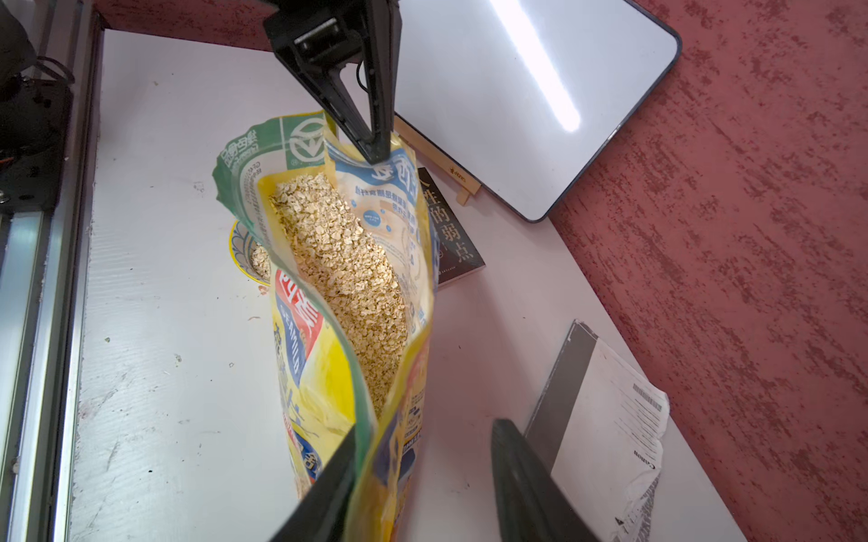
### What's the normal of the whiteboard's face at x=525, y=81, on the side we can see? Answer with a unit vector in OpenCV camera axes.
(-0.30, 0.33, -0.90)

